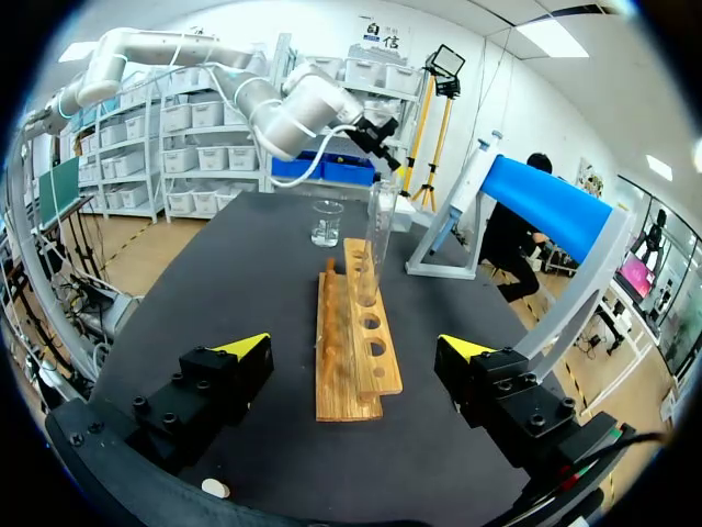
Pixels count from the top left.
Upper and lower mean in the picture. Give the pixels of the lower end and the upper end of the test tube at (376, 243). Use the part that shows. (363, 306) and (388, 180)
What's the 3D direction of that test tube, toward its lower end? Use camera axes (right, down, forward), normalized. x=-0.11, y=0.81, z=0.57
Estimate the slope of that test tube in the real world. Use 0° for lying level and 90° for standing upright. 88°
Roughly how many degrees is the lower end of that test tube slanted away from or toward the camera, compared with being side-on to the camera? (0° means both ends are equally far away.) 31° away
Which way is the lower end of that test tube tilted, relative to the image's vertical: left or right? Left
